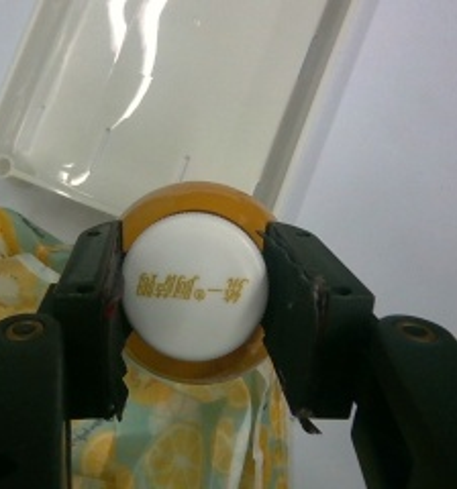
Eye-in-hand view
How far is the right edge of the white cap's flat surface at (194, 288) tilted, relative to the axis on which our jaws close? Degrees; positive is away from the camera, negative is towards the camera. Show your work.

Normal (right, down, forward): x=0.10, y=0.02, z=-0.99
Line between the fingertips: x=0.99, y=0.00, z=0.17
Result: -4

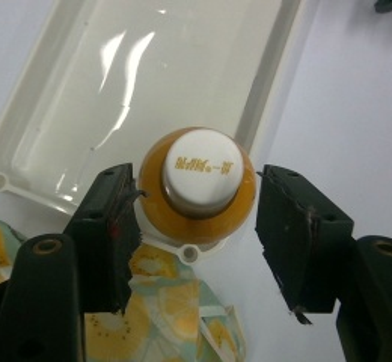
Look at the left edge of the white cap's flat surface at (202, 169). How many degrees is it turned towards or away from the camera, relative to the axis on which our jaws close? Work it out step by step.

Normal (right, down, forward): x=0.09, y=-0.11, z=-0.99
Line between the fingertips: x=1.00, y=0.00, z=0.09
Result: 0 degrees

